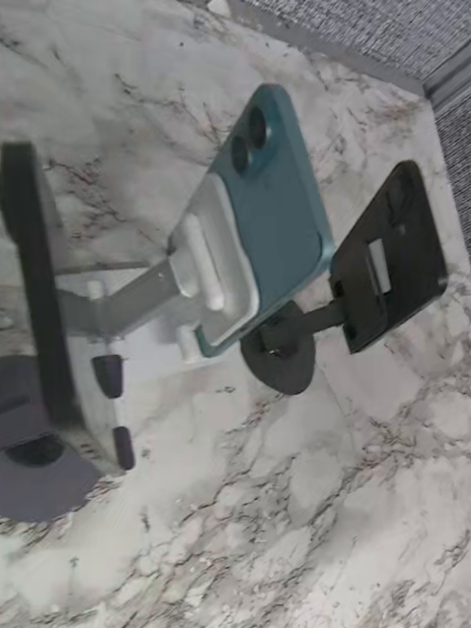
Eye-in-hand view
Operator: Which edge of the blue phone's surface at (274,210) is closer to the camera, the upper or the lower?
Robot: the upper edge
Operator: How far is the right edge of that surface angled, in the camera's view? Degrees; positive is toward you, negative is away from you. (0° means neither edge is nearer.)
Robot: 54
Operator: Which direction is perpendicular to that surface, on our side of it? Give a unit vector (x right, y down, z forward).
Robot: (-0.84, 0.21, -0.51)
